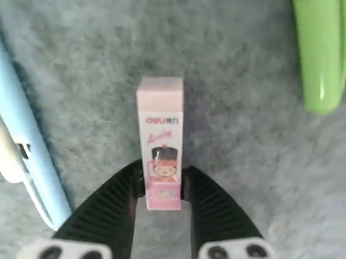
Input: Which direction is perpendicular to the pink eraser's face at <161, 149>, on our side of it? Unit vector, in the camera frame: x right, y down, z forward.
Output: [-0.05, 0.57, -0.82]
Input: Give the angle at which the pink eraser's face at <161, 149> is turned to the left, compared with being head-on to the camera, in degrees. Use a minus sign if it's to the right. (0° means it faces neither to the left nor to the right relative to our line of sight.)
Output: 6
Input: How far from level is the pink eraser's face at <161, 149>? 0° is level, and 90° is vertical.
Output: 3°
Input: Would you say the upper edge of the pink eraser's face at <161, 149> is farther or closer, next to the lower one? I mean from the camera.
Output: closer
